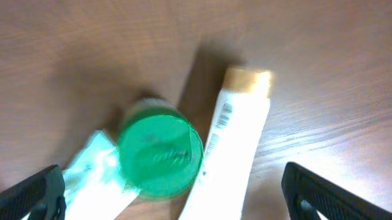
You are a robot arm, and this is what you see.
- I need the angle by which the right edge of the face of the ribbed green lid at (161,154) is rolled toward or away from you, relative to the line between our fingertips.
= away by 10 degrees
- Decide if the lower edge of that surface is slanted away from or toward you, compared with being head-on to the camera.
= away
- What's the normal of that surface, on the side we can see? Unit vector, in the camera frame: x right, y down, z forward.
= [0.27, 0.19, -0.95]
